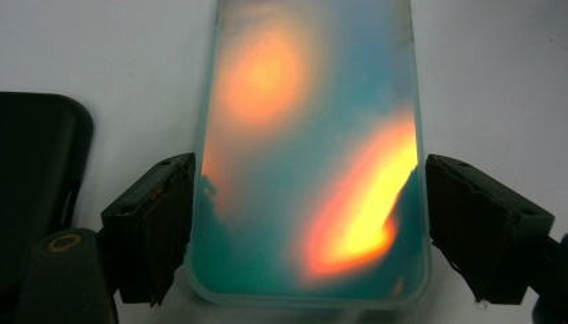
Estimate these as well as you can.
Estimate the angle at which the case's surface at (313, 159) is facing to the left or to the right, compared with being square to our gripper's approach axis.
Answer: 1° to the left.
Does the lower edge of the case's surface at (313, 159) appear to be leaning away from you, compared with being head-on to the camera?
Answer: No.
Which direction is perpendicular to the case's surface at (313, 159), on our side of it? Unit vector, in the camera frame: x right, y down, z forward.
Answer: x=0.00, y=-0.23, z=-0.97
